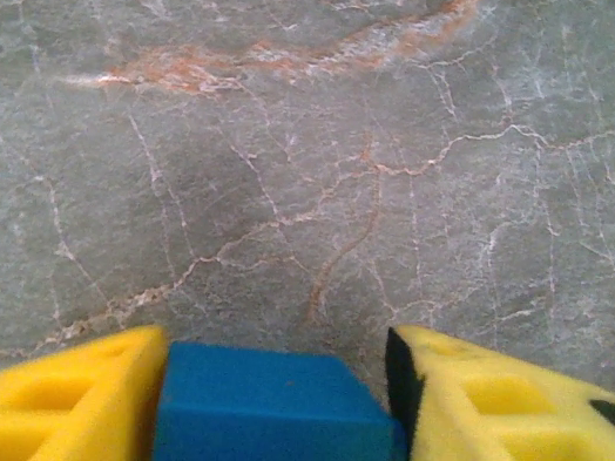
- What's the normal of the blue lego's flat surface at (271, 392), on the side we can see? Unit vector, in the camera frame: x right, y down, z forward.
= x=0.15, y=-0.98, z=-0.10
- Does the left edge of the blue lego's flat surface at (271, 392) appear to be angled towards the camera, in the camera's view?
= Yes
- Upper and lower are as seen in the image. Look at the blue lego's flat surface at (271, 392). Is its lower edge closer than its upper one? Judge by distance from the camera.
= Yes
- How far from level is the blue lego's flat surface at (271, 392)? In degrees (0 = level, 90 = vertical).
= 86 deg
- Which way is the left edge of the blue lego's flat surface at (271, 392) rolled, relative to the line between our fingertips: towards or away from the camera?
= Towards the camera
